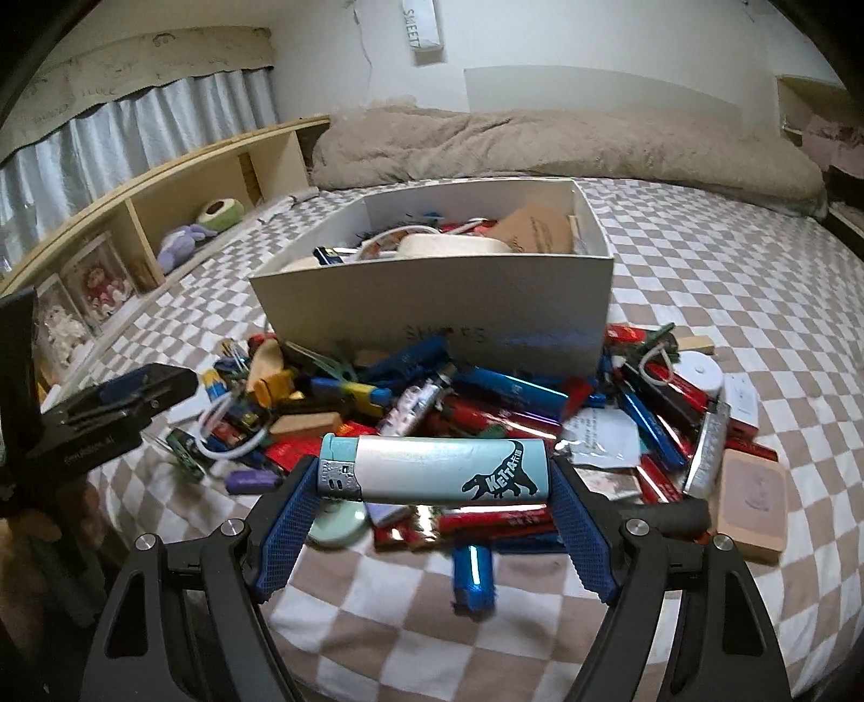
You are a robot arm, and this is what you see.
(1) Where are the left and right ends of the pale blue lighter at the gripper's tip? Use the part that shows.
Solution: (x=316, y=468) and (x=549, y=471)
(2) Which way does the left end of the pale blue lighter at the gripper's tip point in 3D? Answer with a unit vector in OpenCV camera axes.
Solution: (-1.00, 0.01, 0.06)
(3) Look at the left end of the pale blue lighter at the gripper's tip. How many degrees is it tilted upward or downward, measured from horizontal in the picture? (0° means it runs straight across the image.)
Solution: Up by 1°.
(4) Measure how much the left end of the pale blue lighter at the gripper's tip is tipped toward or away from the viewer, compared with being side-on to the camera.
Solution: Away by 4°.
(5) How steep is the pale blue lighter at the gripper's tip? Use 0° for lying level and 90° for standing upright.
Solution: 7°.
